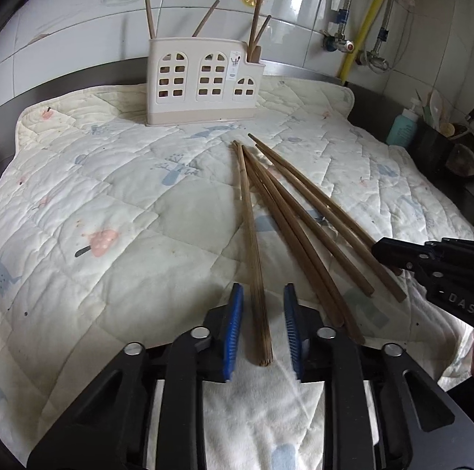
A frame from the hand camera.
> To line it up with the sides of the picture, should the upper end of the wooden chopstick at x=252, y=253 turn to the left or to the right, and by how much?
Turn it 7 deg to the right
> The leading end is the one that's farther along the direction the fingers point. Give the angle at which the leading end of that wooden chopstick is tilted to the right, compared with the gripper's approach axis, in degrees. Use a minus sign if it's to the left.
-9
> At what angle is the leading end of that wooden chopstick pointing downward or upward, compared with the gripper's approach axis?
33 deg upward
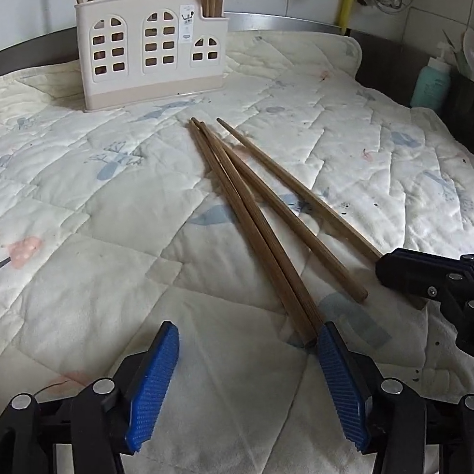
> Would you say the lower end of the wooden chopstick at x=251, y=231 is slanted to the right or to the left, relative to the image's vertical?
To the right
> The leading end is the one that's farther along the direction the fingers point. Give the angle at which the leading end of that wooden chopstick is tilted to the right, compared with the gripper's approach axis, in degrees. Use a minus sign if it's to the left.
-25
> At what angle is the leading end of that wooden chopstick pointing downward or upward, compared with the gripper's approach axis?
34 deg upward
